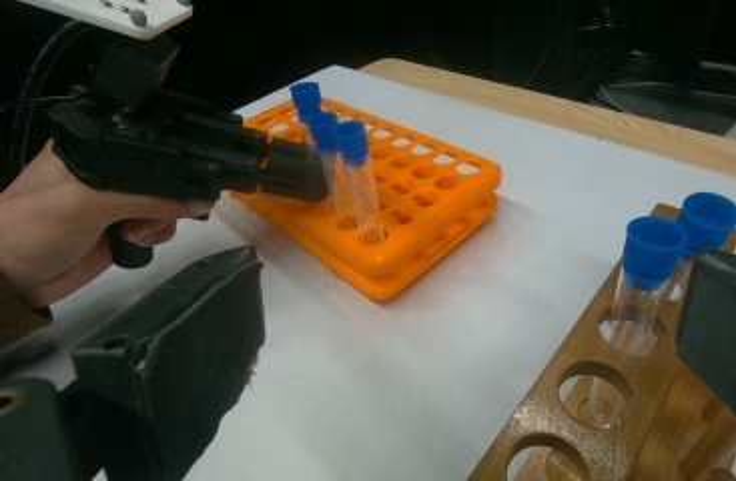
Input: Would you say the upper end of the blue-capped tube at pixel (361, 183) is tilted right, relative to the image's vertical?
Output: No.
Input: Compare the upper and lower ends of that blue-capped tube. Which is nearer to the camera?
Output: Upper.
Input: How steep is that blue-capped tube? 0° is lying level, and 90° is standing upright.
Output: 84°.
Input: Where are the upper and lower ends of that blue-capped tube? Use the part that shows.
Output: (348, 120) and (373, 243)
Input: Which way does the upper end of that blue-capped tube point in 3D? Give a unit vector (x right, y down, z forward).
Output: [-0.15, -0.68, -0.72]
